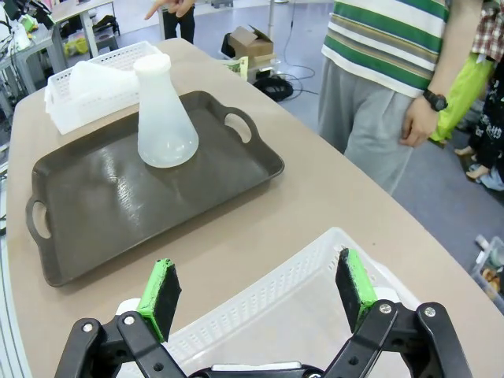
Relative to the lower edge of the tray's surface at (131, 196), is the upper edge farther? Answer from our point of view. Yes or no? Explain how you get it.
Normal (right, down, forward): x=0.02, y=-0.64, z=-0.76
Result: yes
